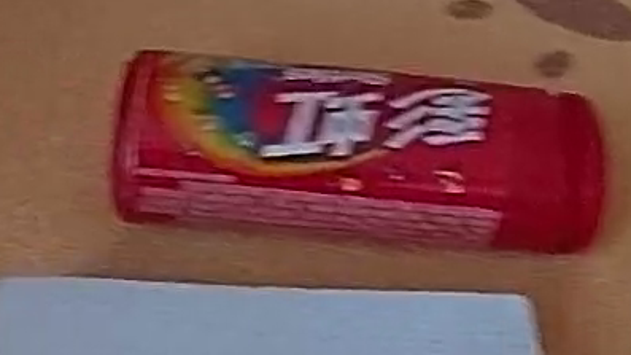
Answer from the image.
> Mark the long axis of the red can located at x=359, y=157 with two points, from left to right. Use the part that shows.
x=114, y=129 and x=604, y=187
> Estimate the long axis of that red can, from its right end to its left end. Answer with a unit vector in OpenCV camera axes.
x=-0.99, y=-0.11, z=-0.10
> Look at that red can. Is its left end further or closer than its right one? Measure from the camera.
closer
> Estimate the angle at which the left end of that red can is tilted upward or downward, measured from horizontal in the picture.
up by 7 deg
